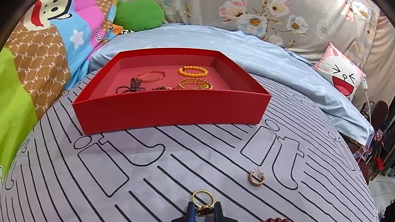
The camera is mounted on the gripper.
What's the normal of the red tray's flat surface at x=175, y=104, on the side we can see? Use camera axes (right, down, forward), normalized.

x=0.18, y=0.60, z=-0.78

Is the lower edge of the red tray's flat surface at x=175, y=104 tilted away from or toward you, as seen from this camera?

away

